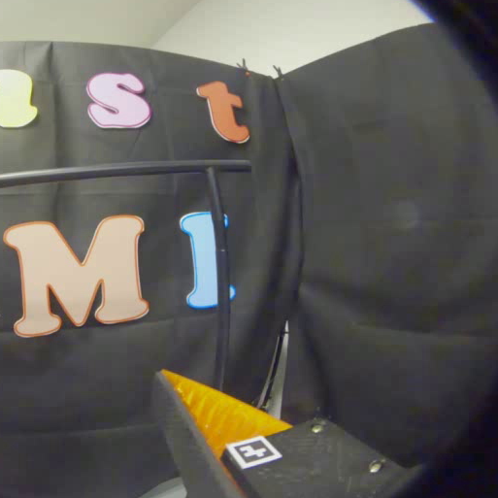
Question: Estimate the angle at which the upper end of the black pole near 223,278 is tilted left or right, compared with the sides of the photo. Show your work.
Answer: Ends: upper 210,166; lower 218,390
Result: 2 degrees left.

